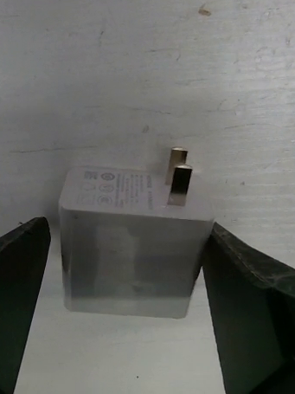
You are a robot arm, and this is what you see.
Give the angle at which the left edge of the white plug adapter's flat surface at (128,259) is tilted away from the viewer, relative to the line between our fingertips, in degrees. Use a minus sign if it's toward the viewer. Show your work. Normal (right, down, forward): [0.04, 0.55, -0.83]
Line between the fingertips: [1.00, 0.00, 0.03]
Result: -1
